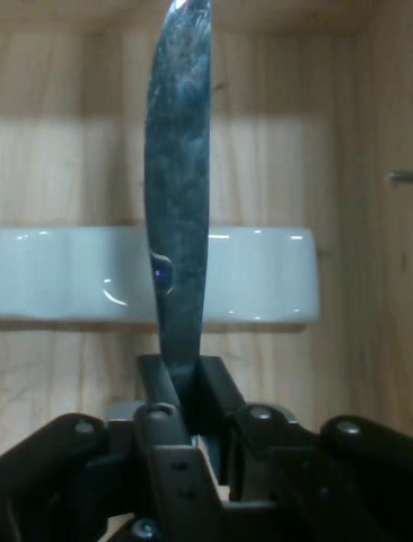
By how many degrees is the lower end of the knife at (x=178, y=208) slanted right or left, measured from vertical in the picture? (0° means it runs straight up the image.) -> 1 degree right
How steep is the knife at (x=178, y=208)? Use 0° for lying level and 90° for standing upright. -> 18 degrees
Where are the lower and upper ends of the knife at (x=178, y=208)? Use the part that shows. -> (x=180, y=403) and (x=176, y=0)
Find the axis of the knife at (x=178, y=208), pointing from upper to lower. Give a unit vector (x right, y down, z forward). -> [0.01, 0.99, 0.16]
